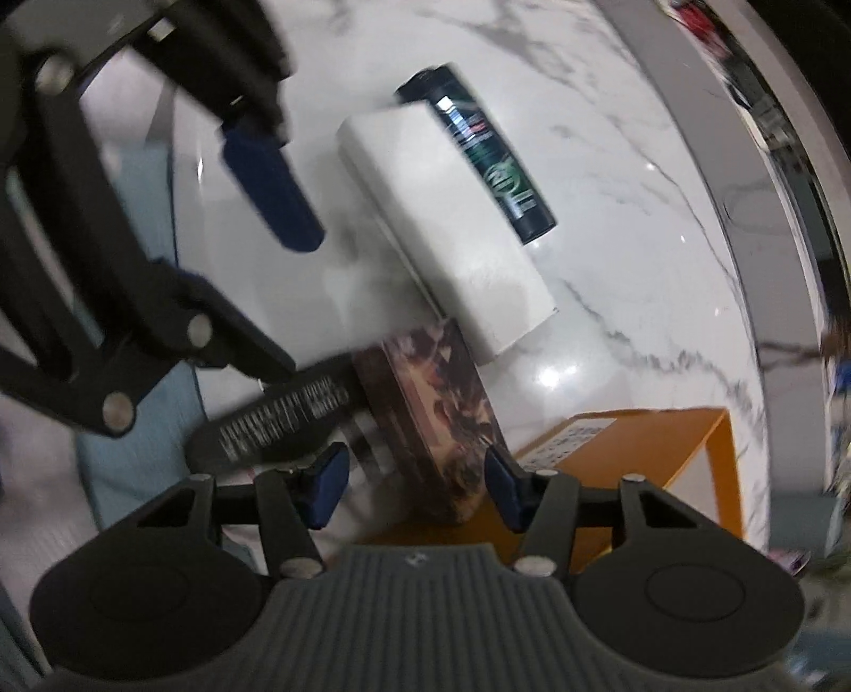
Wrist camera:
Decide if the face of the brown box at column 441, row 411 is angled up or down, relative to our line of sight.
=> up
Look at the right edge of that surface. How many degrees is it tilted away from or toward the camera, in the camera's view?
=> 47 degrees away
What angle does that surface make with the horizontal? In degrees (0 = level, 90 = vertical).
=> 26 degrees
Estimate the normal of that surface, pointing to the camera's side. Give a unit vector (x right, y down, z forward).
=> x=0.69, y=-0.32, z=-0.65
